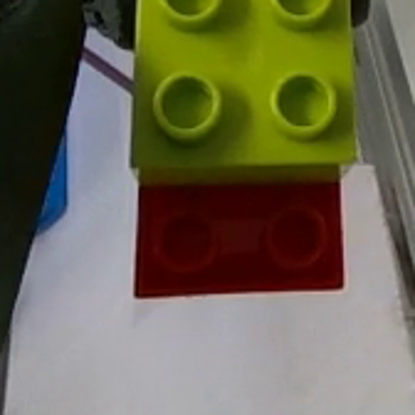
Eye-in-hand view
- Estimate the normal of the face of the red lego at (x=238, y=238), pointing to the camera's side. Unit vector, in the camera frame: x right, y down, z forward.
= [0.01, 0.21, -0.98]
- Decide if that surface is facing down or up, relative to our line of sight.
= down
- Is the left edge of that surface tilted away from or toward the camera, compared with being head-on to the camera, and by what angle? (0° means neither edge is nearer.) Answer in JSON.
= {"direction": "toward", "degrees": 2}
